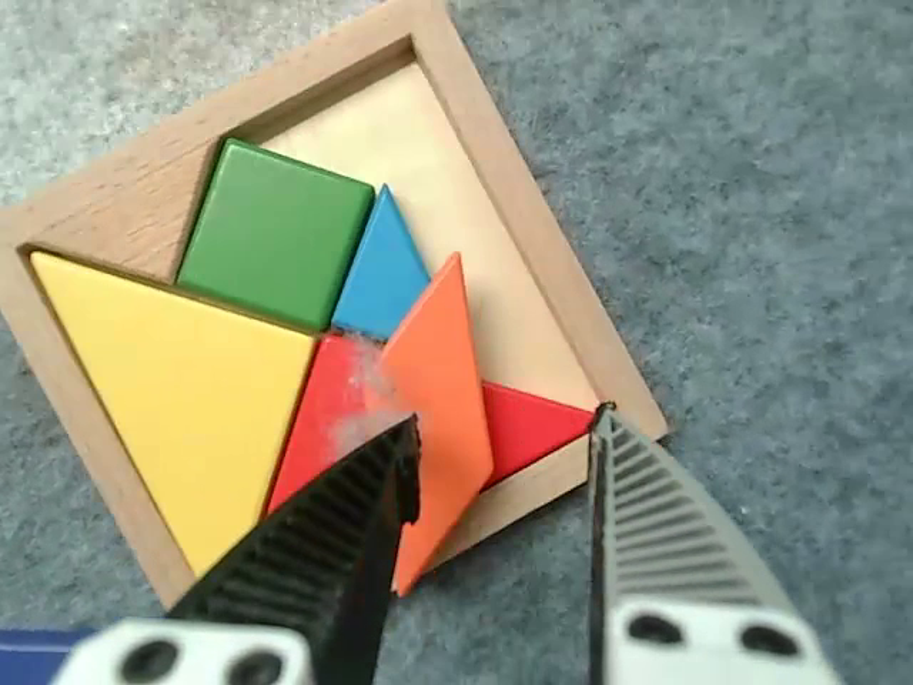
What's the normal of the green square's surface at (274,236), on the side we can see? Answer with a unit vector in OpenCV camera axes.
[0.01, -0.01, -1.00]
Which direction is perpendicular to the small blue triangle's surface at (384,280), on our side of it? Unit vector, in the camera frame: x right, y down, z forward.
[0.02, 0.00, -1.00]
